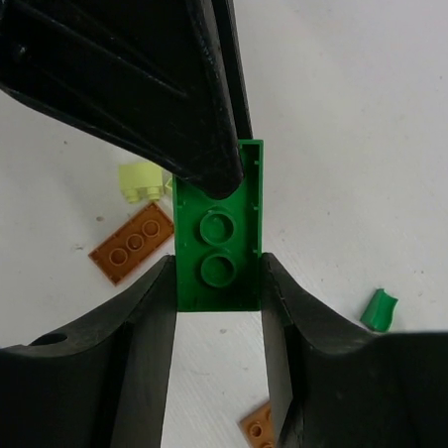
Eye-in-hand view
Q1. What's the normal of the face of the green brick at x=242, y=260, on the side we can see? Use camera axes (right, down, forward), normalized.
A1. (0.04, 0.15, -0.99)

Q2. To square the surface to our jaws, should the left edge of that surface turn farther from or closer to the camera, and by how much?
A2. turn it 4° farther from the camera

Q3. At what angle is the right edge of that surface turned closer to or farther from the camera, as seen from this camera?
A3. 5° farther

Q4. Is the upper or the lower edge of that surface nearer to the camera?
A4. upper

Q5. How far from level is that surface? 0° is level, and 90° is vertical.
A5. 21°

